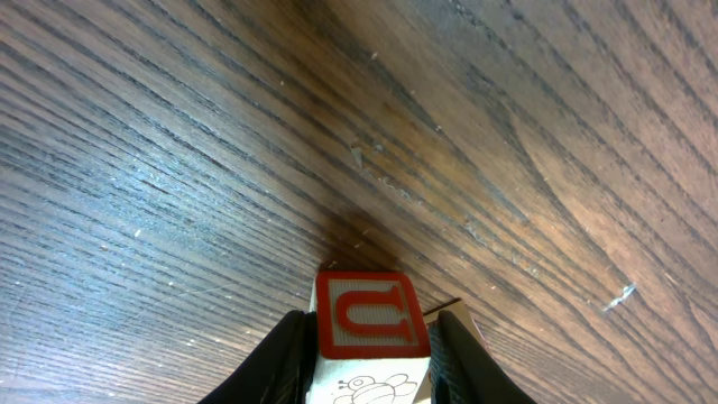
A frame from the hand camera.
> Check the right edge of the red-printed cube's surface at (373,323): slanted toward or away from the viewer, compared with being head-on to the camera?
away from the viewer
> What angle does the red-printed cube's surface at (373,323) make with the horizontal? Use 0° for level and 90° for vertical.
88 degrees
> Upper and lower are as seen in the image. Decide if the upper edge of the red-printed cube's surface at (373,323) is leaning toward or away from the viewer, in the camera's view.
away from the viewer
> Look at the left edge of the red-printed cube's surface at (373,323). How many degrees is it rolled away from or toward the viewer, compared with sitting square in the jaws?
10 degrees toward the viewer
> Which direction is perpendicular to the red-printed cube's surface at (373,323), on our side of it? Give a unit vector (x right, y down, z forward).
x=0.17, y=-0.80, z=-0.58
